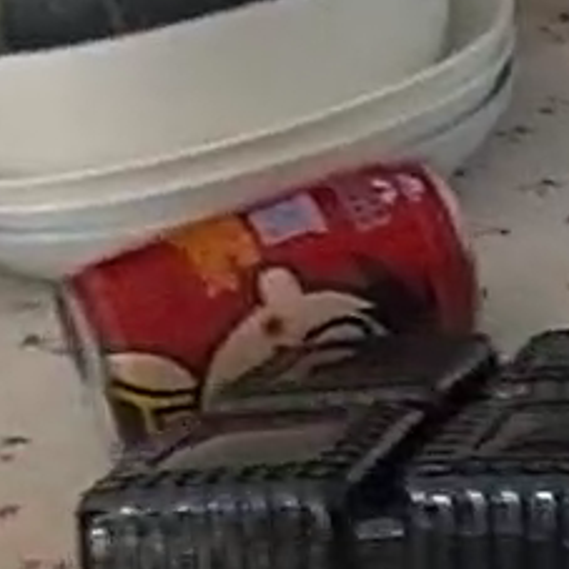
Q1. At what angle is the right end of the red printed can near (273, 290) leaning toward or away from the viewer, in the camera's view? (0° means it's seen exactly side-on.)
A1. 13° away

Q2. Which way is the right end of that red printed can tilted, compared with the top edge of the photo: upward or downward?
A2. up

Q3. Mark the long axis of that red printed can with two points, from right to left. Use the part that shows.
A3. (466, 230) and (85, 360)

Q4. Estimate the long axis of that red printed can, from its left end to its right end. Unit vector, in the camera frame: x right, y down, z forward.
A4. [0.93, -0.29, 0.22]

